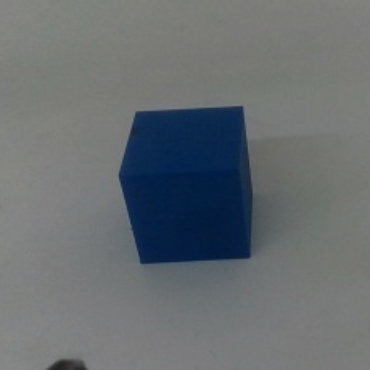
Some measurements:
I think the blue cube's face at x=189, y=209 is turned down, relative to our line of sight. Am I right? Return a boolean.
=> True
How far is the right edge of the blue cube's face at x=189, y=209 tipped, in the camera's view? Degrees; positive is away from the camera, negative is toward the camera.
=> -3
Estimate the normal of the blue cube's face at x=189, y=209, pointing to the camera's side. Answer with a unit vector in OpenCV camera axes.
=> [-0.05, 0.63, -0.78]
